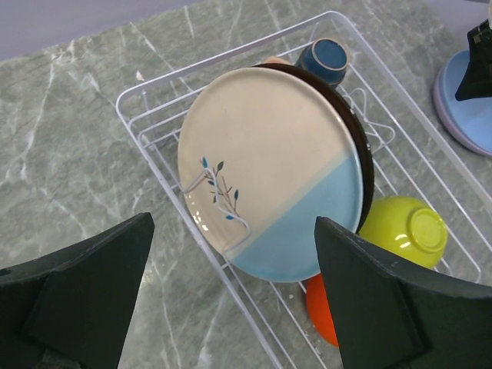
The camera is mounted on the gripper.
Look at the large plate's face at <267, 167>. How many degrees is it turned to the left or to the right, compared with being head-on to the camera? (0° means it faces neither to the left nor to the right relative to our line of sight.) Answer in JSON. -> {"direction": "left", "degrees": 33}
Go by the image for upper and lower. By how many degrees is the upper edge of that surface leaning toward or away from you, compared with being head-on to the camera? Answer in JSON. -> {"direction": "toward", "degrees": 14}
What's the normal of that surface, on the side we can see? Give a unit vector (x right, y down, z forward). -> x=-0.59, y=0.24, z=-0.77
